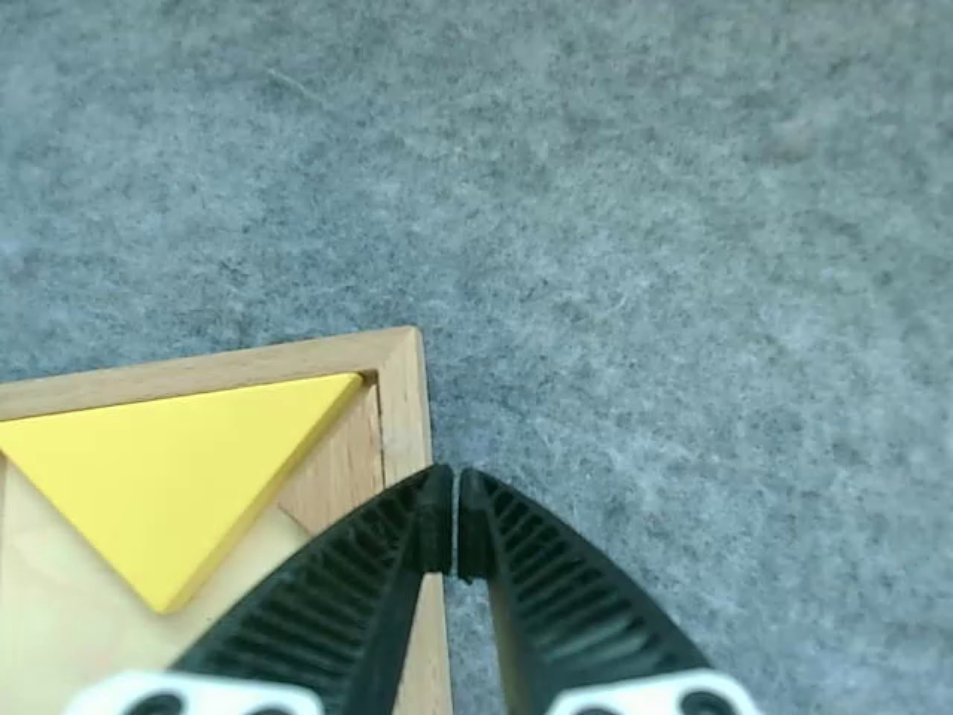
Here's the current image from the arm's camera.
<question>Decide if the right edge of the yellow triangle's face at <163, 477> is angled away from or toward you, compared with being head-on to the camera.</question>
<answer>Toward me</answer>
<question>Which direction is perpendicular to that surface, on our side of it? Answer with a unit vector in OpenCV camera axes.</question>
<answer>[-0.18, -0.24, -0.95]</answer>
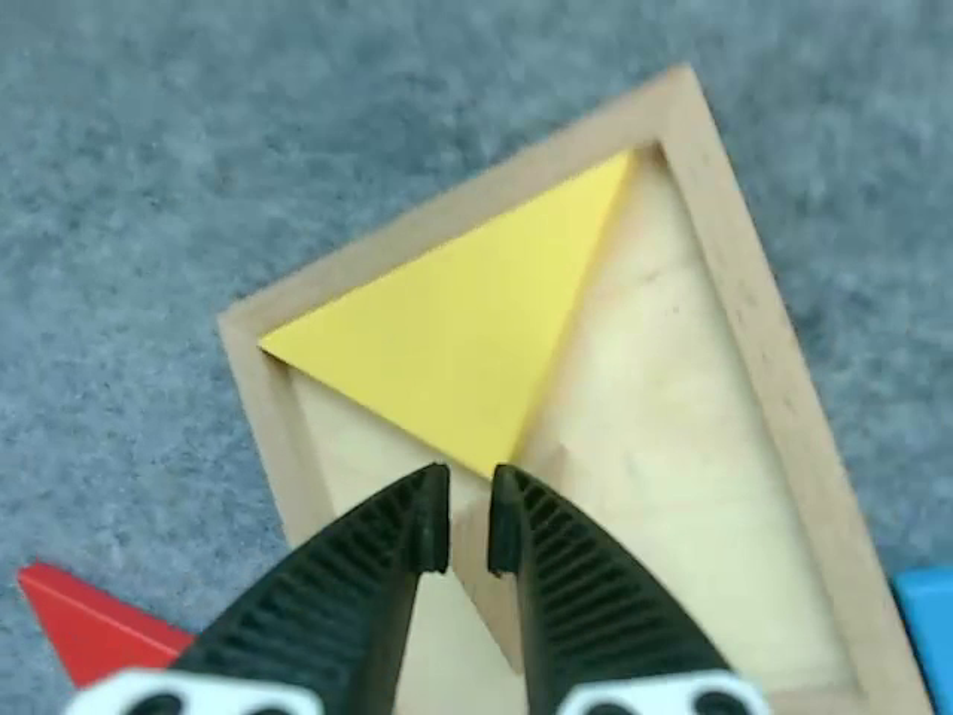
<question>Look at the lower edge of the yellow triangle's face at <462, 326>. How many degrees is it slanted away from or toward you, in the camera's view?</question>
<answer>2 degrees away from me</answer>
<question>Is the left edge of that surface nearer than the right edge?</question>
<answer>No</answer>
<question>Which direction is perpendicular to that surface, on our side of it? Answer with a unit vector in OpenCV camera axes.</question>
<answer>[-0.43, 0.07, -0.90]</answer>
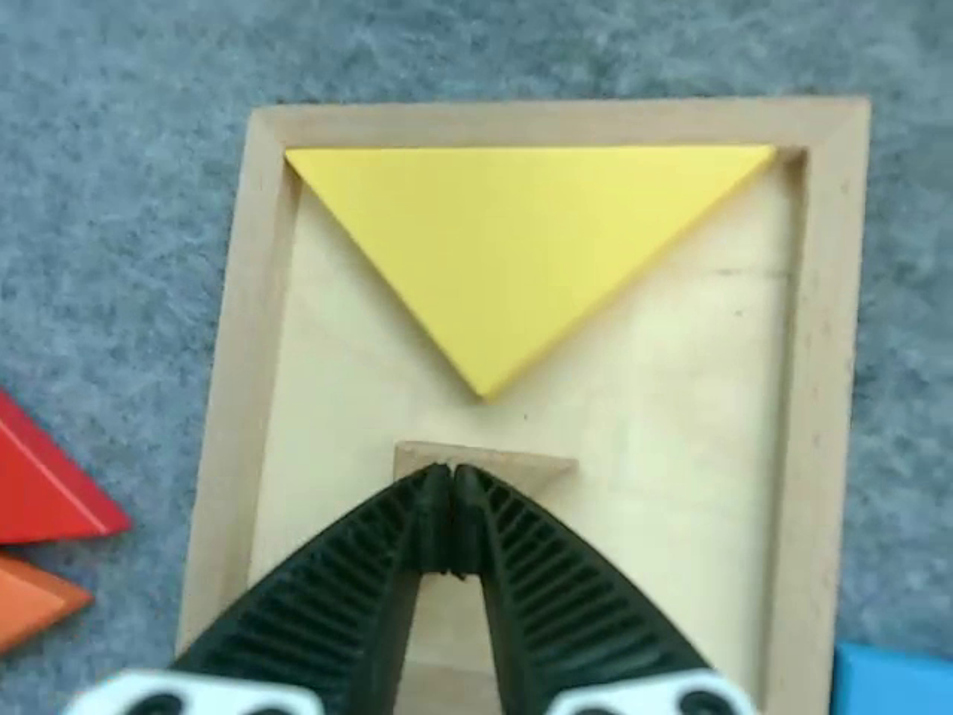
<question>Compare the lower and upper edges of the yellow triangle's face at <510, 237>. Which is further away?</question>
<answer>The upper edge</answer>
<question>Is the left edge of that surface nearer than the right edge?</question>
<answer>No</answer>
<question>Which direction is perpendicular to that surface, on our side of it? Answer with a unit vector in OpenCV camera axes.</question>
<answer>[-0.26, -0.11, -0.96]</answer>
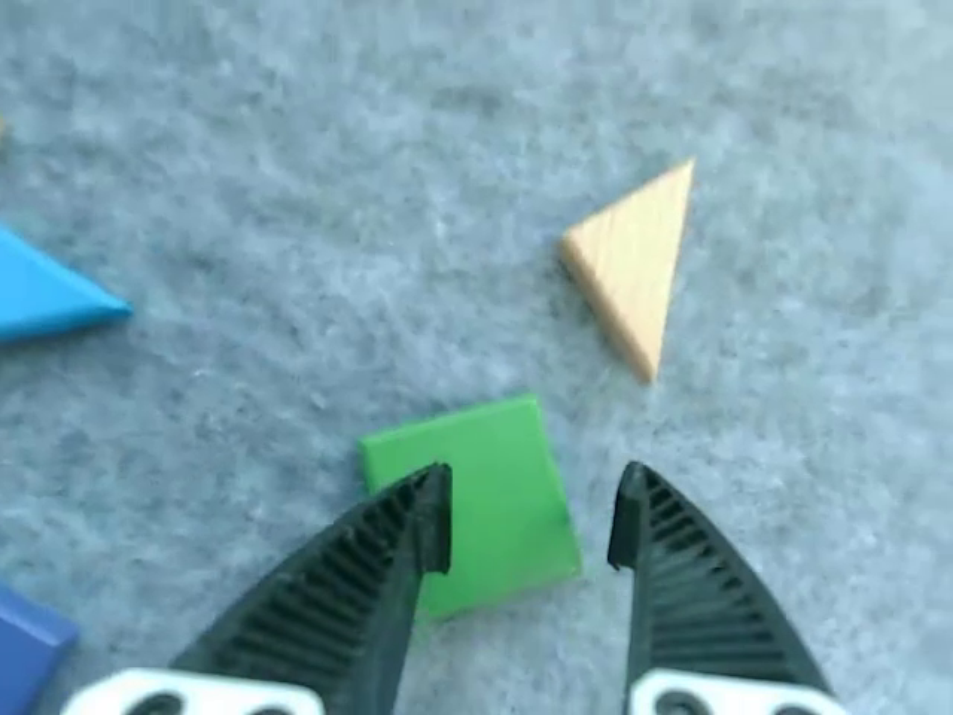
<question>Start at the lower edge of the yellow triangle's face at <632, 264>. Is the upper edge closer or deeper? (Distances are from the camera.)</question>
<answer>Deeper</answer>
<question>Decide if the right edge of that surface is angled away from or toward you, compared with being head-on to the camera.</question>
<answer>Away from me</answer>
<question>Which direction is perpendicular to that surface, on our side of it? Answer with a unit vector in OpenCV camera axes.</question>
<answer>[0.14, -0.13, -0.98]</answer>
